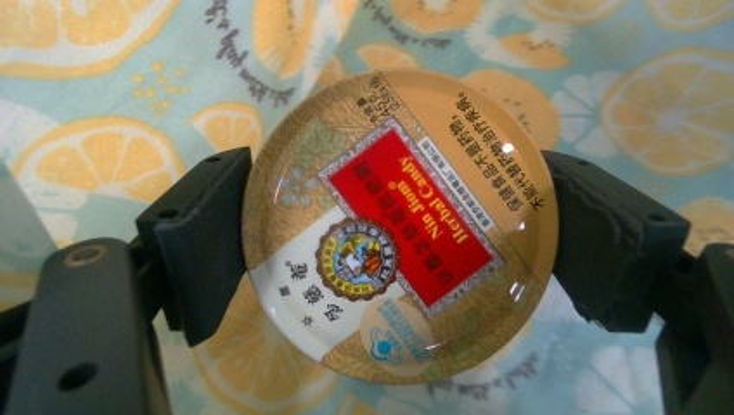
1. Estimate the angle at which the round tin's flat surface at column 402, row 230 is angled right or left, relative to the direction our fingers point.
left by 1 degree
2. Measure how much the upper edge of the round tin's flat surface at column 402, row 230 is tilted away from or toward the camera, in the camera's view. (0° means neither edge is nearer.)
toward the camera by 5 degrees
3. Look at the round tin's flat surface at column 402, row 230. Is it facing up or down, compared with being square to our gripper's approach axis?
up
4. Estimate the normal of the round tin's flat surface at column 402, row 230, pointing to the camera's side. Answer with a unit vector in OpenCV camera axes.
[-0.01, 0.03, -1.00]
